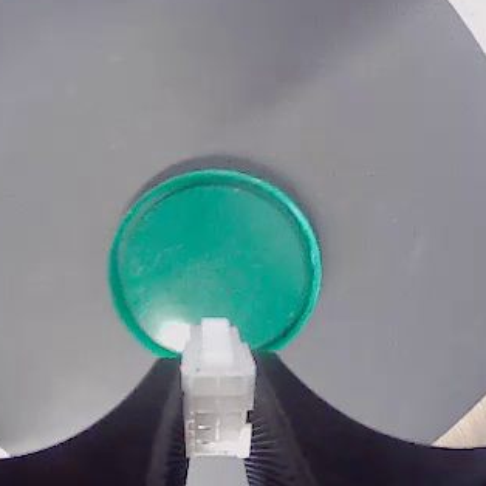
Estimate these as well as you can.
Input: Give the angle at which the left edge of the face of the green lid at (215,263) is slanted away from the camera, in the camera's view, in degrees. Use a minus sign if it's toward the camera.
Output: -3
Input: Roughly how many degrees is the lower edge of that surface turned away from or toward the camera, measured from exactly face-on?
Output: Away from the camera by 11 degrees.
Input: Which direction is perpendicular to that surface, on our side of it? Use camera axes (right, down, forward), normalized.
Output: (0.11, 0.14, -0.98)
